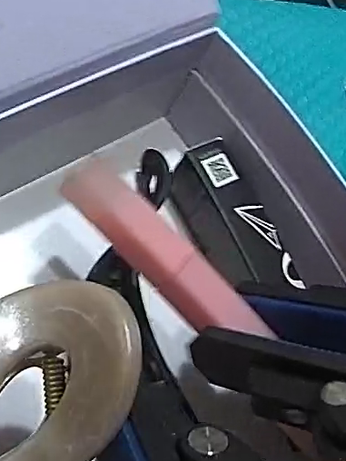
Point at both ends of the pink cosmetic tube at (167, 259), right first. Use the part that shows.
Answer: (259, 352) and (71, 167)
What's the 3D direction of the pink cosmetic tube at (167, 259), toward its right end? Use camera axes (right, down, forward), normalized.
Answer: [0.73, 0.69, 0.01]
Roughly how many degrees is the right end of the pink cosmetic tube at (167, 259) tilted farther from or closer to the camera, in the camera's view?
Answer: Farther from the camera by 2°
